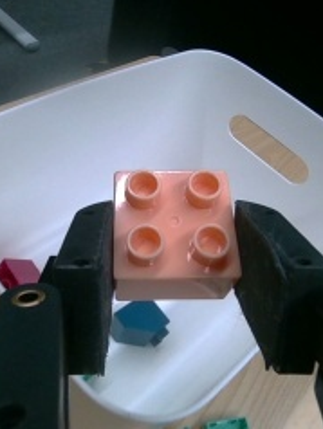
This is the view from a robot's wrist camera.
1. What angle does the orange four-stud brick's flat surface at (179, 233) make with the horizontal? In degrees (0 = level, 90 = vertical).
15°
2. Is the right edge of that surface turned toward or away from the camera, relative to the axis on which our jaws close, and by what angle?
0°
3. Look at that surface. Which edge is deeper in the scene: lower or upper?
Upper
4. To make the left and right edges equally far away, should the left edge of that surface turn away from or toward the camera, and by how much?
Turn it 7° away from the camera
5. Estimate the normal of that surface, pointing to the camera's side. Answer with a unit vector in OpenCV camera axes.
x=0.06, y=-0.49, z=-0.87
